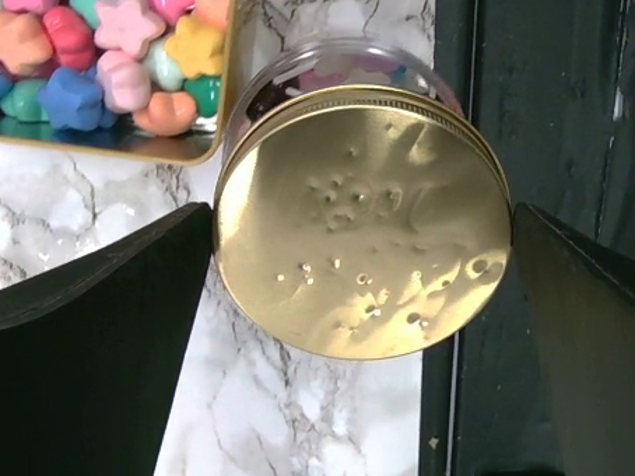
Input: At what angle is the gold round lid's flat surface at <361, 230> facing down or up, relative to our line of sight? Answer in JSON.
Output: {"direction": "down", "degrees": 27}
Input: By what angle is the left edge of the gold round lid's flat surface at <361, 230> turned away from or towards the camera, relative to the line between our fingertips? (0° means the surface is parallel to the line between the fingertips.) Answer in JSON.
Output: {"direction": "towards", "degrees": 3}
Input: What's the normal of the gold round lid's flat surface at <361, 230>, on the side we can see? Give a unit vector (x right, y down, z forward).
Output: x=-0.06, y=0.46, z=-0.89
